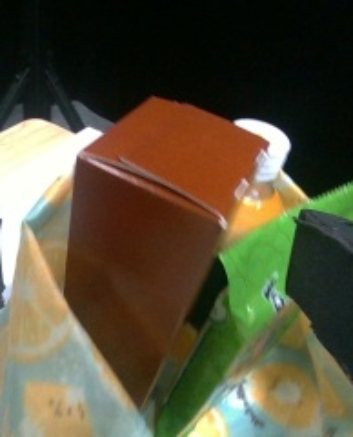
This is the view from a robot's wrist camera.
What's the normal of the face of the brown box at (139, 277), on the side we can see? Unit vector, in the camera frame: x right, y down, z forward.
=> x=-0.33, y=0.49, z=-0.81
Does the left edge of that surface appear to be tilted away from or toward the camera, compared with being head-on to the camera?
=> away from the camera
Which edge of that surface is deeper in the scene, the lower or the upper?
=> the lower edge
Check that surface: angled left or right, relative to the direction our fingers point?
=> left
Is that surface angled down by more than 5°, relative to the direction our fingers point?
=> yes
